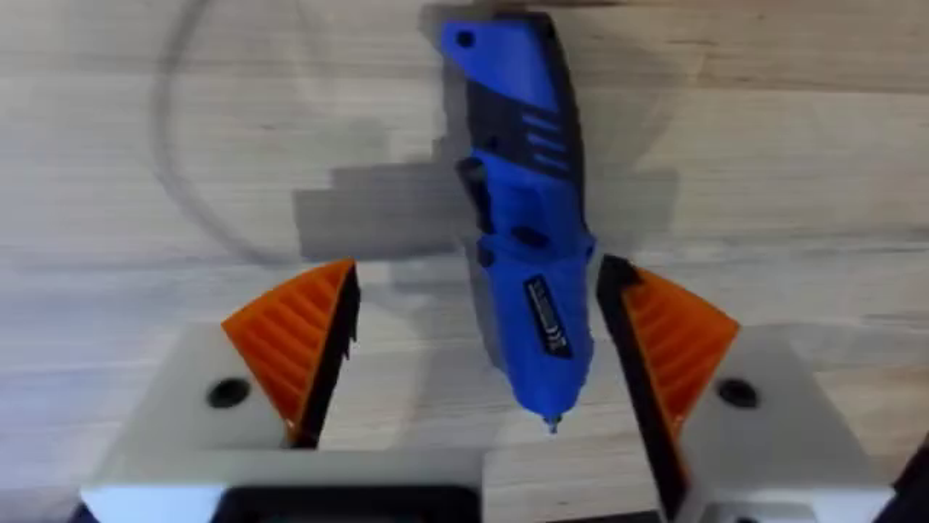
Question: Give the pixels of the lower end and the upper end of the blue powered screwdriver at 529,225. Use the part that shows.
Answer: 555,432 and 502,12

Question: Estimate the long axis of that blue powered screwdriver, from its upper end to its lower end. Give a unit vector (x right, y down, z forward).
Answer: [0.17, 0.88, 0.44]

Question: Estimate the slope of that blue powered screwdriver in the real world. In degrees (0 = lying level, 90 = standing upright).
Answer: 4°.

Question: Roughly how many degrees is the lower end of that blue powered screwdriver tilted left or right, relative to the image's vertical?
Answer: Right by 7°.

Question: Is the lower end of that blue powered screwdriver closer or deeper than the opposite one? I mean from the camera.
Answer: Deeper.

